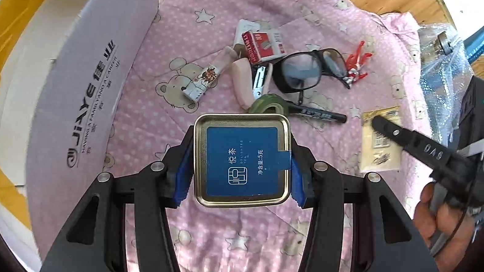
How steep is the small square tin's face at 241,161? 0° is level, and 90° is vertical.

12 deg

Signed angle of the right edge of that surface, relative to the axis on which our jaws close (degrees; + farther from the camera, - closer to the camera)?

3

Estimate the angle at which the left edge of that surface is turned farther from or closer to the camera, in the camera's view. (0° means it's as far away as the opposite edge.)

5 deg closer

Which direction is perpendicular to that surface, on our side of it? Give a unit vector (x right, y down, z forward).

x=0.09, y=-0.04, z=-1.00

